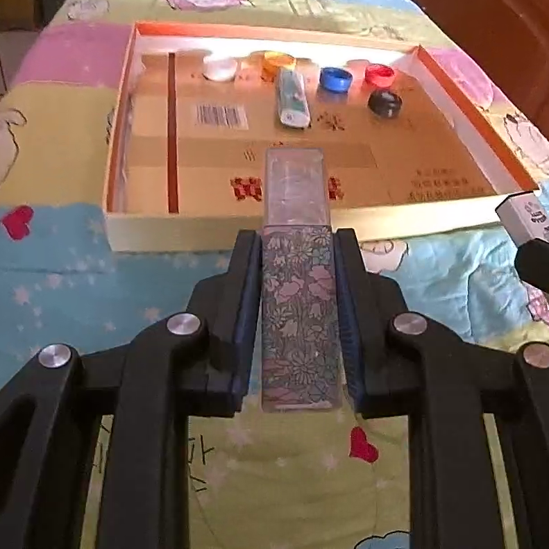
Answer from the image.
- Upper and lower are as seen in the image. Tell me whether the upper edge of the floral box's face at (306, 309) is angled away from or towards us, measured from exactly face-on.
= Away
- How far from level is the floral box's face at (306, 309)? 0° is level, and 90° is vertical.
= 13 degrees
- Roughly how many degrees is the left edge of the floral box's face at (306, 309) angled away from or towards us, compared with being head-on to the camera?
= 5 degrees towards
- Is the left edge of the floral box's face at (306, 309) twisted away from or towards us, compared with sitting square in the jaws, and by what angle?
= 4 degrees towards
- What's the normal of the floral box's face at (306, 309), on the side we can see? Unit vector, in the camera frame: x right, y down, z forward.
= [0.03, -0.37, -0.93]
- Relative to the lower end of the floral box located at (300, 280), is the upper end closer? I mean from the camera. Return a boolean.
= False
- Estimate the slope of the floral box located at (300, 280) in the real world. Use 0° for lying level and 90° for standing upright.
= 9 degrees
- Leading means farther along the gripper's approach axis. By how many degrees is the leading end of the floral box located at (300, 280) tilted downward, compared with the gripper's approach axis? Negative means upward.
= -33
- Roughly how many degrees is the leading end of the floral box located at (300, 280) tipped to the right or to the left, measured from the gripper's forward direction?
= 1 degree left
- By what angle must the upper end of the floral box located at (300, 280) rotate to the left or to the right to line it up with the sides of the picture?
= Turn it 2 degrees right
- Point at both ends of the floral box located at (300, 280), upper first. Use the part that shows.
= (296, 147) and (303, 411)
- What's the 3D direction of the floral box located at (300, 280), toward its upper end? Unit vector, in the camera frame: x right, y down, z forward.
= [0.01, -0.92, 0.38]
